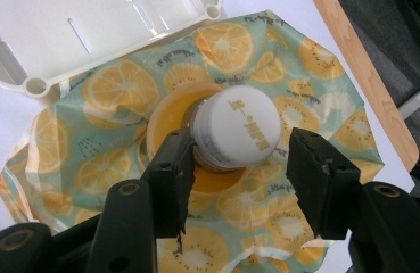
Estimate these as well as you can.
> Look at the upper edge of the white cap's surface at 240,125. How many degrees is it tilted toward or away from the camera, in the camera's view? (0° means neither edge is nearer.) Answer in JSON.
{"direction": "away", "degrees": 8}
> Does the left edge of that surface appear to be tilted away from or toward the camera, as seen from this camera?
toward
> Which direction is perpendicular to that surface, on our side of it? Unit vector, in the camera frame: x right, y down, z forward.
[0.20, -0.10, -0.98]
